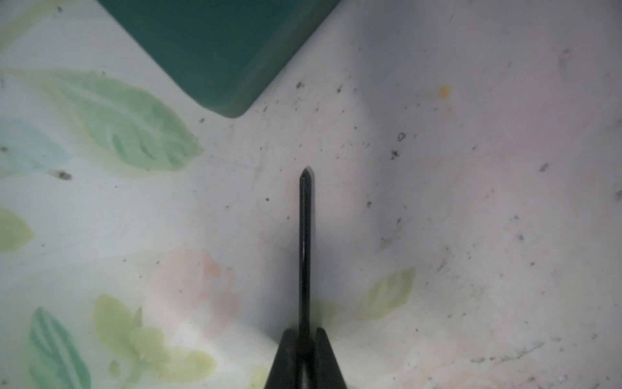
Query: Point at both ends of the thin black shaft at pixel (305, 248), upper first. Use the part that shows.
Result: (305, 169) and (304, 338)
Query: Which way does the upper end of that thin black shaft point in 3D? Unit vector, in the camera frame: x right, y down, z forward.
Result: [0.01, -0.99, -0.14]
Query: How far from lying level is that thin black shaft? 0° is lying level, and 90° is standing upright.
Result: 2°
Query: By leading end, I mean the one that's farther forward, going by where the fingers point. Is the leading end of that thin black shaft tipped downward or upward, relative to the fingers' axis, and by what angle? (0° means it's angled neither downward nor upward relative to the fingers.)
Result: up by 74°
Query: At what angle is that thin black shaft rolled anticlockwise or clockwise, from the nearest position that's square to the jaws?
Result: clockwise by 1°
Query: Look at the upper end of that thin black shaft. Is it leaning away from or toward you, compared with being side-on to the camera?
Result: toward
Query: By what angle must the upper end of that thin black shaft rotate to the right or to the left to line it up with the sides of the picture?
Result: turn it left by 1°
